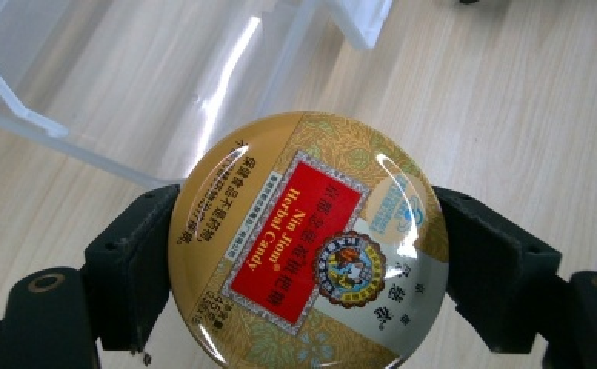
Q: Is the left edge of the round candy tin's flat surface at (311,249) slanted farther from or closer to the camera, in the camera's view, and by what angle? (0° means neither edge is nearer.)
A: Closer by 7 deg.
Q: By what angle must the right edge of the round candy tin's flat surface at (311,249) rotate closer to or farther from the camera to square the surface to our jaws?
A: 0 deg.
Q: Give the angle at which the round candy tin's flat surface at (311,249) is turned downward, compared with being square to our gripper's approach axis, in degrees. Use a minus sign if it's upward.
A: -25
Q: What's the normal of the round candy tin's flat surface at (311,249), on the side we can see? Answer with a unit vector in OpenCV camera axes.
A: [0.08, -0.14, -0.99]
